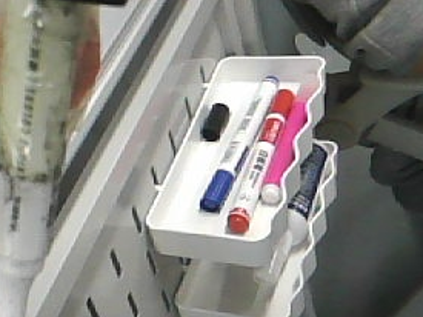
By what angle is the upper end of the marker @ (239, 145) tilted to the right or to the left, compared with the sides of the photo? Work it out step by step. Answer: Ends: upper (274, 76); lower (206, 211)
Result: right by 27°
